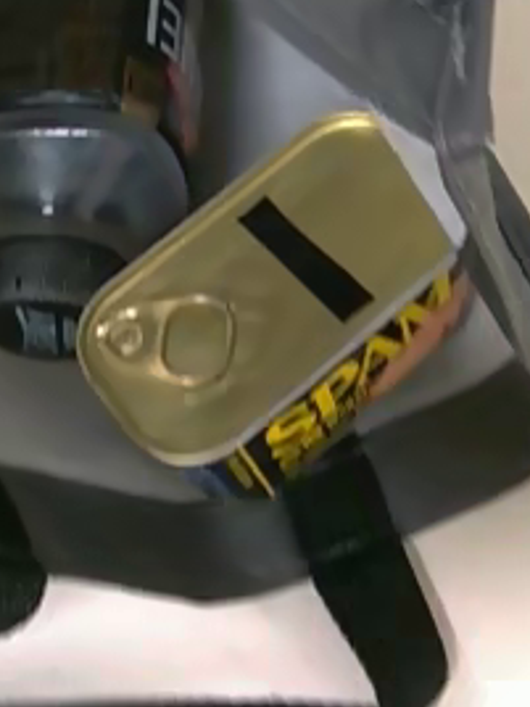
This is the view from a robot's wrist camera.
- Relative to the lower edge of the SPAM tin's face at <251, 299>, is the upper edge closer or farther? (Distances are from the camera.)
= farther
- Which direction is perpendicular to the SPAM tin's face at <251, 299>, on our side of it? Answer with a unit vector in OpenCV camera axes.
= [-0.13, -0.40, -0.91]
